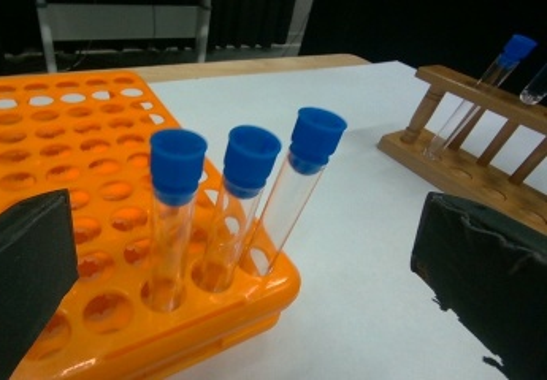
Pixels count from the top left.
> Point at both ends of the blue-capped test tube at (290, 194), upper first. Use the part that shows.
(329, 112) and (251, 274)
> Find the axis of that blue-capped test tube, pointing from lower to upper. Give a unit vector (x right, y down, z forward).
(0.33, -0.76, -0.56)
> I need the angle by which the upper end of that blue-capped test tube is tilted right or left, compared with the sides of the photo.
26 degrees right
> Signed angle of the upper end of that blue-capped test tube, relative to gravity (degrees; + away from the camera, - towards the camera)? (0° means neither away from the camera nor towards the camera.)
3
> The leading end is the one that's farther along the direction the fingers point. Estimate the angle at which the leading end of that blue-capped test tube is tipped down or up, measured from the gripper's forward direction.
69 degrees down
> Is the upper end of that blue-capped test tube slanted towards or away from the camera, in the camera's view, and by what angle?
36 degrees towards
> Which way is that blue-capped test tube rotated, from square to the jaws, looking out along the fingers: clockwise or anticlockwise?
clockwise
